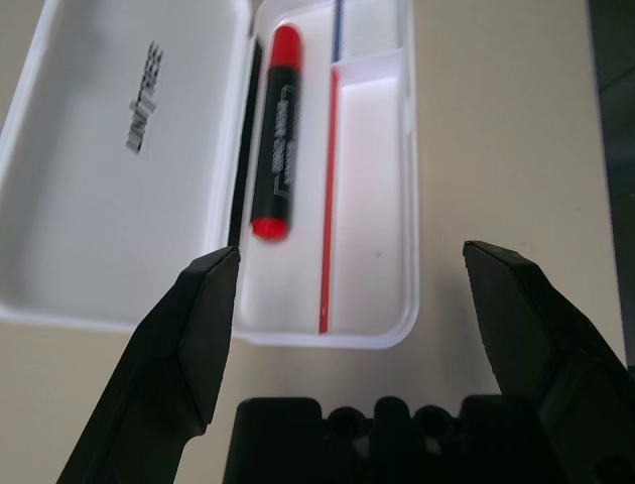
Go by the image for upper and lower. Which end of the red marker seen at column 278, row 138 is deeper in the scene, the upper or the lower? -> upper
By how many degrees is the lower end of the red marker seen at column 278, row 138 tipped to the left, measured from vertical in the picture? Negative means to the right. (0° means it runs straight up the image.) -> 6
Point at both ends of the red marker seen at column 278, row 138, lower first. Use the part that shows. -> column 267, row 239 and column 289, row 25
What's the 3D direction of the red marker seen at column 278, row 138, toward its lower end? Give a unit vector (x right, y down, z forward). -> (-0.05, 0.94, -0.33)
